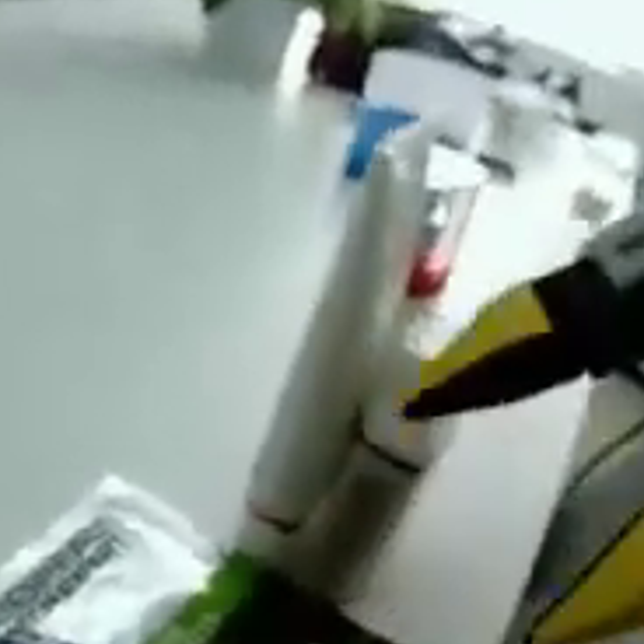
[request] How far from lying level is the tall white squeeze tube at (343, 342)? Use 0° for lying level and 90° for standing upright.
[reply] 88 degrees
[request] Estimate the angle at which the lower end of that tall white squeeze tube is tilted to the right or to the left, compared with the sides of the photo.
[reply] 20 degrees left
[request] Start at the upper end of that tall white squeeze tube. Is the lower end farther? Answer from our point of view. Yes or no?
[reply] Yes
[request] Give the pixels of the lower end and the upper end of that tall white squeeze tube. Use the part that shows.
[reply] (257, 555) and (415, 125)
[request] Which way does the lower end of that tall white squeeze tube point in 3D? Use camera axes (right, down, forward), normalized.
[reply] x=-0.28, y=0.81, z=0.51
